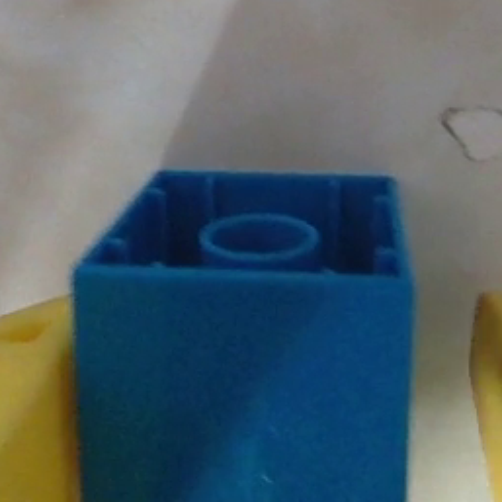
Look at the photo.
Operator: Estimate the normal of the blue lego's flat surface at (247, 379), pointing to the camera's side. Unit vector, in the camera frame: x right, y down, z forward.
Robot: (-0.13, 0.38, -0.91)
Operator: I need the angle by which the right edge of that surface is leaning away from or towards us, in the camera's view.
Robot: towards us by 9 degrees
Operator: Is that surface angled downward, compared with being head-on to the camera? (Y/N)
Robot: Y
